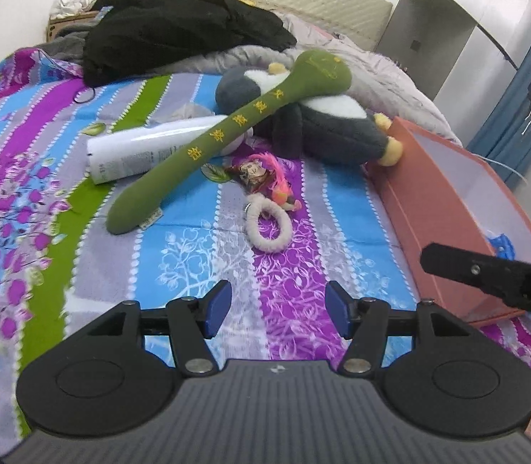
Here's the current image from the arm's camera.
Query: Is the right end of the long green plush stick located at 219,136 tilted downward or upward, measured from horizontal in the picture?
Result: up
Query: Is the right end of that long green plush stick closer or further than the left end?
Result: further
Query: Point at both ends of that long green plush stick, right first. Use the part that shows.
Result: 343,60 and 107,230
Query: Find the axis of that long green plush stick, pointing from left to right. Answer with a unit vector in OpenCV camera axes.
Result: x=0.65, y=-0.67, z=0.35
